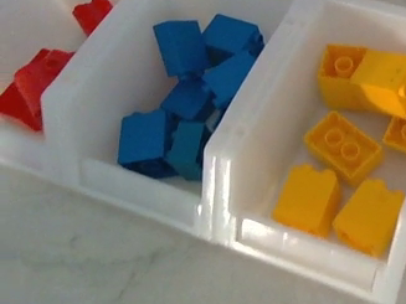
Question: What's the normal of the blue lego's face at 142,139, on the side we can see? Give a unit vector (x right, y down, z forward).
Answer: [-0.35, -0.47, -0.81]

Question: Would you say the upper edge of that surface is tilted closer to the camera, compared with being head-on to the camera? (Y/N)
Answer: N

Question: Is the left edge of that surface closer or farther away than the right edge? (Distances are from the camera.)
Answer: farther away

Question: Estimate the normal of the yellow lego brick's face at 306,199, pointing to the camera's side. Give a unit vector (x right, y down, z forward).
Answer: [-0.35, -0.49, -0.80]

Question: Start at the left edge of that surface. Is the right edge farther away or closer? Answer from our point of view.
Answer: closer

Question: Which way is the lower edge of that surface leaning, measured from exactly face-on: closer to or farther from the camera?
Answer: closer

